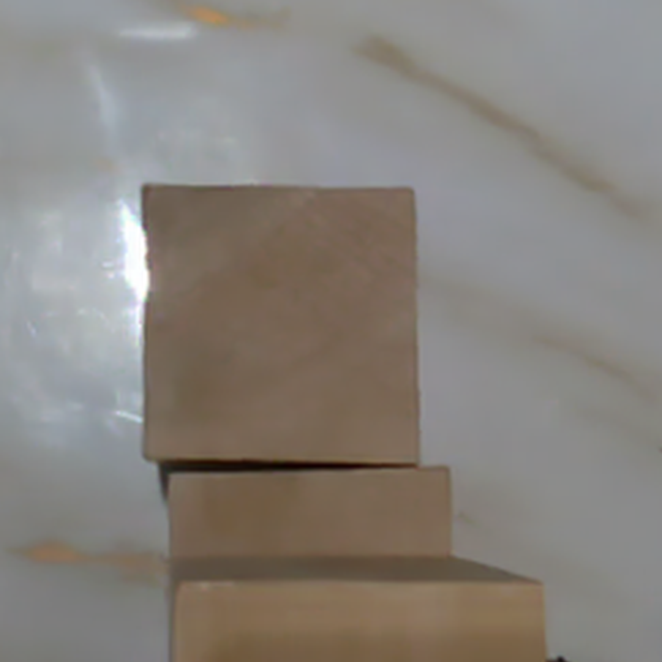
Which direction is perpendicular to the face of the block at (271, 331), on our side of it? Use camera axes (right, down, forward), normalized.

x=0.11, y=-0.14, z=-0.98

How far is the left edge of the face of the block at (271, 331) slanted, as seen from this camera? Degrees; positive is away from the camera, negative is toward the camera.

-3

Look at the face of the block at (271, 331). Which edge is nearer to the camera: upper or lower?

Lower

